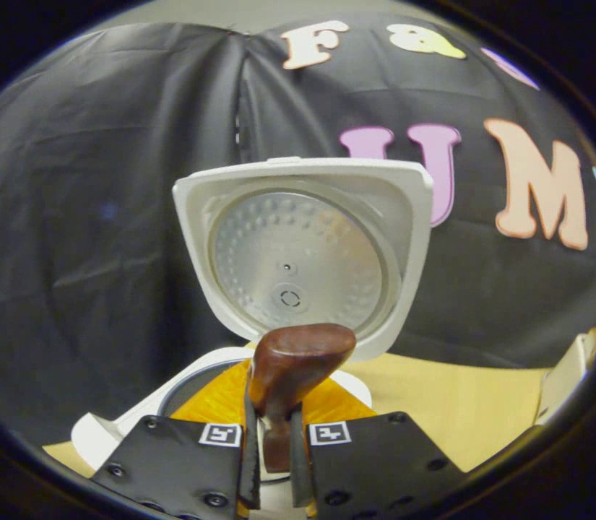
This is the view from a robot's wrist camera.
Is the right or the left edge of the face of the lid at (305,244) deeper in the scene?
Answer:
Left.
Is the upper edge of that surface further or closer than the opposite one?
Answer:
Closer.
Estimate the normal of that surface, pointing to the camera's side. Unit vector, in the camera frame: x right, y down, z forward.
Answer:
[-0.38, 0.45, -0.81]
